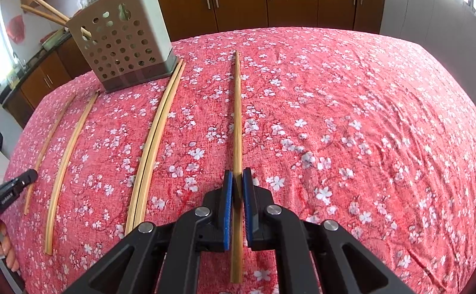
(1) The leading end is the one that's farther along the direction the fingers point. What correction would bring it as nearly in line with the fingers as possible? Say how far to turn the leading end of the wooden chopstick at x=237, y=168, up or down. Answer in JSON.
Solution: {"turn": "down", "degrees": 35}
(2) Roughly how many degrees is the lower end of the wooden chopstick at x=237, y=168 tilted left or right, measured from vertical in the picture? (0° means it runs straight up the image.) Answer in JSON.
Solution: {"direction": "none", "degrees": 0}
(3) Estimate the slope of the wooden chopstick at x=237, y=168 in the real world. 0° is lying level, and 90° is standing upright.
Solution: 0 degrees.
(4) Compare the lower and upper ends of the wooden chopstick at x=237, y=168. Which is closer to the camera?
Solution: The lower end.
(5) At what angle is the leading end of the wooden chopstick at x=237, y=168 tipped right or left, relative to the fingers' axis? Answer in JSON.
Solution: {"direction": "none", "degrees": 0}
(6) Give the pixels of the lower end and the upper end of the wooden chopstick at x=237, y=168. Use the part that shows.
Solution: x=237, y=283 and x=237, y=50
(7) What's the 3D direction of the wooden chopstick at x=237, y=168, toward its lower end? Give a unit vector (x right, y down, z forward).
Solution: [0.00, 0.82, -0.57]
